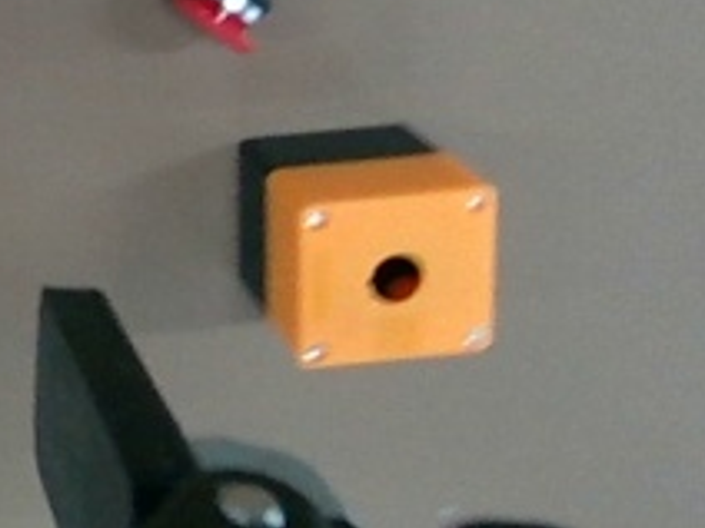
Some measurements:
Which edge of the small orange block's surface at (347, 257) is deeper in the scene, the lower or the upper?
Lower
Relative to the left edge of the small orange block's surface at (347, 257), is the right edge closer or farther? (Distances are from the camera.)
Farther
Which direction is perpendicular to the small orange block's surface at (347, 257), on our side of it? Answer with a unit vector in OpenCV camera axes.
x=0.41, y=0.44, z=-0.80
